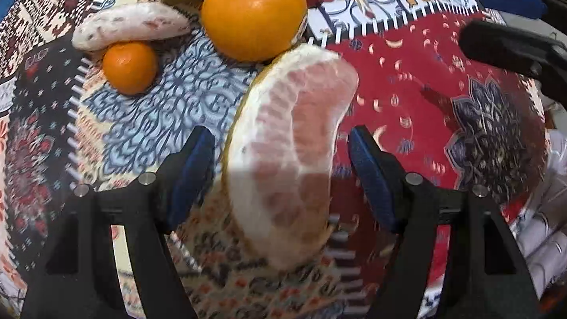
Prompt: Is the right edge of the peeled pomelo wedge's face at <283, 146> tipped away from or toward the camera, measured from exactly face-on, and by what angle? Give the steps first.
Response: Normal (right, down, forward): [0.34, -0.16, -0.93]
Result: away by 20 deg

